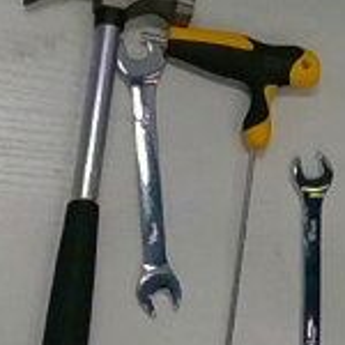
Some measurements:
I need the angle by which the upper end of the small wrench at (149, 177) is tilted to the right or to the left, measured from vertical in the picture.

to the left by 4°

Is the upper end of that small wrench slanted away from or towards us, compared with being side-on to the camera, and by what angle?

away from us by 14°

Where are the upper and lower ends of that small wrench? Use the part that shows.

(138, 35) and (160, 315)

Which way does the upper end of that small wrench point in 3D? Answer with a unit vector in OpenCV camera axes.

[-0.08, -0.97, 0.24]

